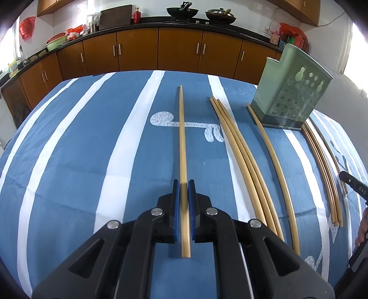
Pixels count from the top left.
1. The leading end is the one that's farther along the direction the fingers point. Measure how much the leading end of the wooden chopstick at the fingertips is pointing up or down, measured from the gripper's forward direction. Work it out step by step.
Ends: upper <181, 85>; lower <186, 257>
Axis, lower to upper (right, down, forward): (-0.03, -0.78, 0.63)
Fingers: (-0.01, -0.26, 0.97)
Result: Up by 36°.
